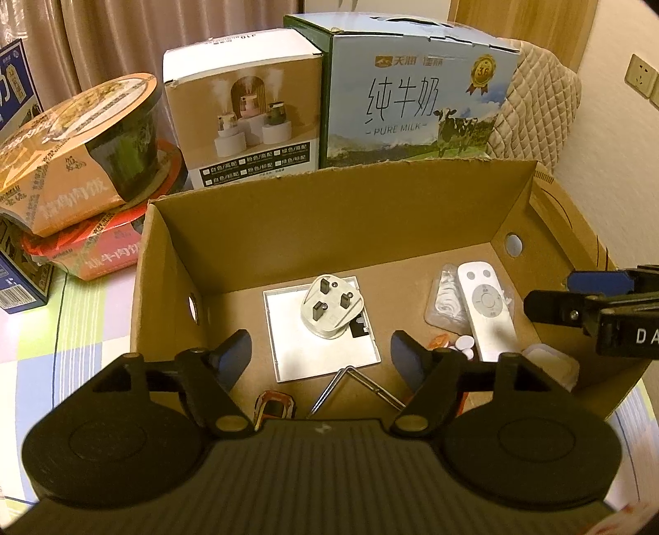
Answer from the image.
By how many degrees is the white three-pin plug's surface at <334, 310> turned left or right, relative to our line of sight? 4 degrees right
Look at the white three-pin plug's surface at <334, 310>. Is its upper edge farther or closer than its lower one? Farther
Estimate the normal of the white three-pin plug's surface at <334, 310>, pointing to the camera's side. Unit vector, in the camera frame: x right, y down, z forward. [0.05, -0.51, -0.86]
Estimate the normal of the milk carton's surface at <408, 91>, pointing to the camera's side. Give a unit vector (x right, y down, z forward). [0.42, 0.76, -0.49]
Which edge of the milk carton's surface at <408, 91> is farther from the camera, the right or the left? Right
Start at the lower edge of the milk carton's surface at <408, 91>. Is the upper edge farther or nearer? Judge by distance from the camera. Nearer
